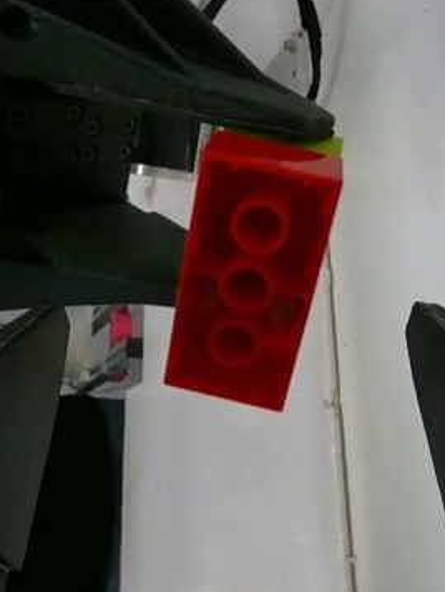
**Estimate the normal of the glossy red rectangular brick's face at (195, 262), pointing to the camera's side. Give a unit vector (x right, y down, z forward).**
x=-0.16, y=0.46, z=-0.87

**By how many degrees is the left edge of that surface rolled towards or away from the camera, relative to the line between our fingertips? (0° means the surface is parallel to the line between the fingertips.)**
Away by 8 degrees.

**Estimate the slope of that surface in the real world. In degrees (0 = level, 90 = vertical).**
64 degrees.

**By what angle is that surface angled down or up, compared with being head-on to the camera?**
Down by 25 degrees.

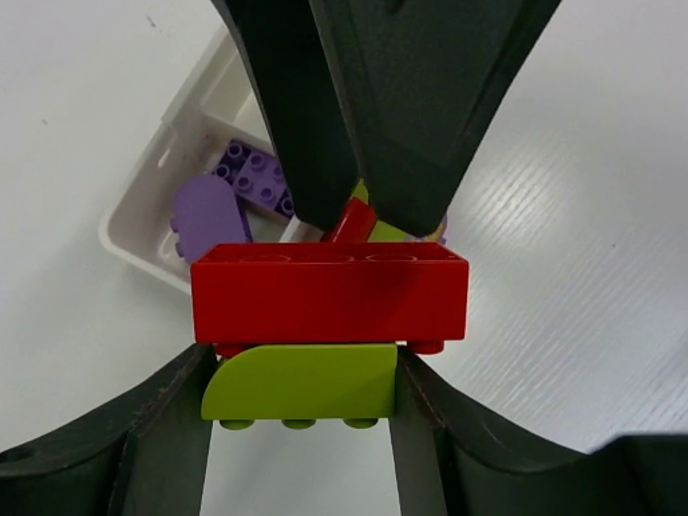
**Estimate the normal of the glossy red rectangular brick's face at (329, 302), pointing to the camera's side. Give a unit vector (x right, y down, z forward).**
x=0.06, y=0.09, z=-0.99

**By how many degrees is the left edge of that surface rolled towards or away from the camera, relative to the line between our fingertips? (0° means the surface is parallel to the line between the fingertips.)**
Towards by 1 degree.

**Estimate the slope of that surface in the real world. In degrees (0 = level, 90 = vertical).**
22 degrees.

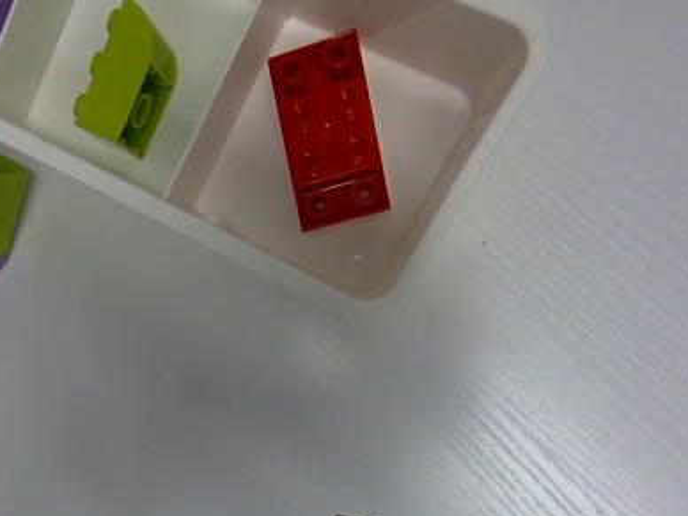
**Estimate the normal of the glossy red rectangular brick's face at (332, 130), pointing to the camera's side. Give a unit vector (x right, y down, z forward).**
x=-0.06, y=-0.06, z=-1.00

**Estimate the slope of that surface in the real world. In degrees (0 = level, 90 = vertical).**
2 degrees.

